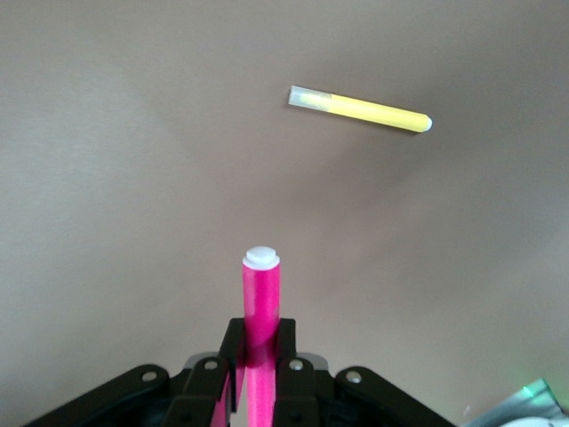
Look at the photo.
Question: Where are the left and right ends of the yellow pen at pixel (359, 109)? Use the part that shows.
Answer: (289, 95) and (431, 125)

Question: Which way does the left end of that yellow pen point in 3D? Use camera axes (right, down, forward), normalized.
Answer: (-0.98, -0.15, -0.16)

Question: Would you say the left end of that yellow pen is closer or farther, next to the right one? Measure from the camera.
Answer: Closer

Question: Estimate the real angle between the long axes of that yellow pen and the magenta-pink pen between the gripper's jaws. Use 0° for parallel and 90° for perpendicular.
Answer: 81 degrees

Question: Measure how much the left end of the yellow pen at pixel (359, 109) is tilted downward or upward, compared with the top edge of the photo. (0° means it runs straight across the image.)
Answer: Up by 12 degrees

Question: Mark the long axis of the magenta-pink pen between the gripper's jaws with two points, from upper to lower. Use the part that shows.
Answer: (262, 246) and (260, 426)

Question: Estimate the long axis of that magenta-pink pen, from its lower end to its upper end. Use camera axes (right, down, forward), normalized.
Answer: (0.03, -0.96, -0.28)

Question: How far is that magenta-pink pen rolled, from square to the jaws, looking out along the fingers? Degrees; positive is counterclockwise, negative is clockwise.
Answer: -2

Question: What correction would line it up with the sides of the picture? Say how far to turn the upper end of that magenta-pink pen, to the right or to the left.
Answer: Turn it left by 1 degree

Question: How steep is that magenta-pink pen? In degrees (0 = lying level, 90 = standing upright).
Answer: 3 degrees

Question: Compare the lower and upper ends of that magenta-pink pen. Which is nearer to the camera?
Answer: Upper

